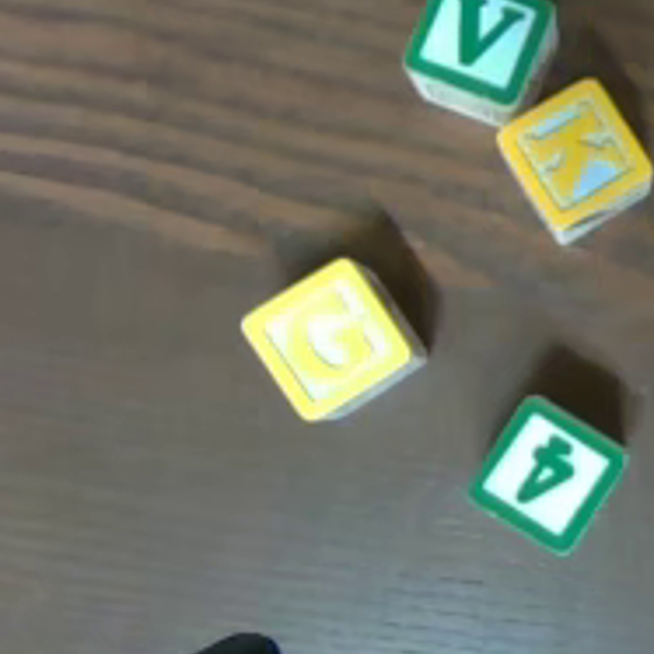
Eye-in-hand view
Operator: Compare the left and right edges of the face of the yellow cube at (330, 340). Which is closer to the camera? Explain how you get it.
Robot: Normal (right, down, forward): [-0.23, -0.06, -0.97]
Result: Right.
